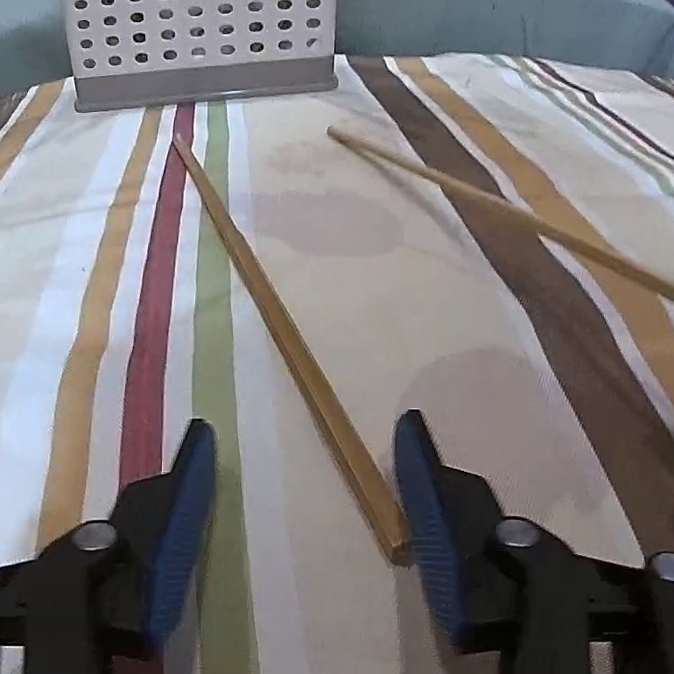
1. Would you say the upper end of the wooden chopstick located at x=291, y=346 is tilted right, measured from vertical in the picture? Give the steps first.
Ends: upper x=178, y=136; lower x=408, y=554
Result: no
